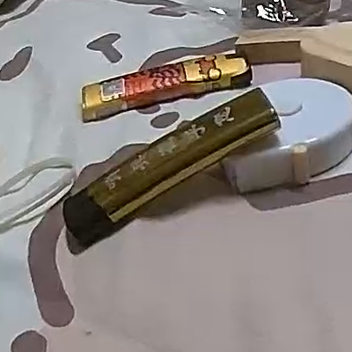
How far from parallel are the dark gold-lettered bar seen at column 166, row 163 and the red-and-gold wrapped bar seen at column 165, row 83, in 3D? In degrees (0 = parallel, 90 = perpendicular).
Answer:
18 degrees.
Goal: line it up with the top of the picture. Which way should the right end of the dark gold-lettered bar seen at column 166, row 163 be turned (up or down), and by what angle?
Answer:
Turn it 32 degrees down.
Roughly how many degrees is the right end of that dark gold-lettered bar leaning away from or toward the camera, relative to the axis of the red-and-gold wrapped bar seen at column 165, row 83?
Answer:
6 degrees toward.
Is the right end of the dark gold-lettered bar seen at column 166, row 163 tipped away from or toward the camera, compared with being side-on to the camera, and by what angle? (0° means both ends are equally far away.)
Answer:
4 degrees toward.
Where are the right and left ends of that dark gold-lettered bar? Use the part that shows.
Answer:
column 273, row 102 and column 65, row 234
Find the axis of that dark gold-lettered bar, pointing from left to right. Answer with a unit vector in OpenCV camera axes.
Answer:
x=0.86, y=-0.50, z=-0.06
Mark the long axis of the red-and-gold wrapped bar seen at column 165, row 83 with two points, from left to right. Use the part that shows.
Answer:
column 80, row 107 and column 251, row 65
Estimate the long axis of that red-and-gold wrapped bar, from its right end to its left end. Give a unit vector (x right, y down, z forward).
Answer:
x=-0.97, y=0.23, z=-0.06
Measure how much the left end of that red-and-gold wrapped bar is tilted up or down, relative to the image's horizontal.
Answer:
14 degrees down.
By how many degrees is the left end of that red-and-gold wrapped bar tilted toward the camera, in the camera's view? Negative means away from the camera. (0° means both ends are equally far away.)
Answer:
4
